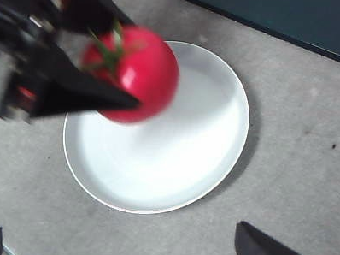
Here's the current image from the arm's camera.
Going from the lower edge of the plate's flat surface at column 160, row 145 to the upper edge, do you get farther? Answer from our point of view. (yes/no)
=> Yes.
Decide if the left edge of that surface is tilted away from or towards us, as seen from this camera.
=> Away.
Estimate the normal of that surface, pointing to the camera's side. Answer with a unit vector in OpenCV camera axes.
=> x=-0.20, y=-0.41, z=-0.89
